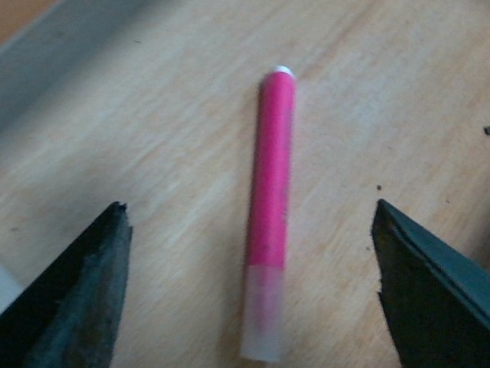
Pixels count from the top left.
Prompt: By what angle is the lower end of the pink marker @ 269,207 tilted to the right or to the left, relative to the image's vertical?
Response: 4 degrees left.

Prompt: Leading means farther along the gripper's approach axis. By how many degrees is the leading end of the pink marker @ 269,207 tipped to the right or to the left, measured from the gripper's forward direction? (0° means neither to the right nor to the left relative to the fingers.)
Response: 9 degrees right.

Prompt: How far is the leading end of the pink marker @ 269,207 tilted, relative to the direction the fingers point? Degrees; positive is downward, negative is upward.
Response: -37

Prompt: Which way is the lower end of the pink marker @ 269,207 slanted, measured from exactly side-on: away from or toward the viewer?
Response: Toward.

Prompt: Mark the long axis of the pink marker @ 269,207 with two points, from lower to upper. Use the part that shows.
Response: 257,360 and 279,66

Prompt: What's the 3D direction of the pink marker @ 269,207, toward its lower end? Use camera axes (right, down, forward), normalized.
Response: x=-0.10, y=0.95, z=-0.30

